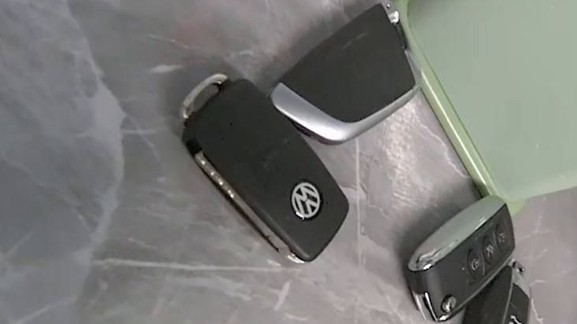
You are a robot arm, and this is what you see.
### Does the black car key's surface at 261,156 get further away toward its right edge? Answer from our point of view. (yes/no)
Yes.

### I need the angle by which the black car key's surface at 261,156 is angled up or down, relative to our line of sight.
15° up.

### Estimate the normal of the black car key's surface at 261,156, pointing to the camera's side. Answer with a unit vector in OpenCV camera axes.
[0.42, -0.23, -0.88]

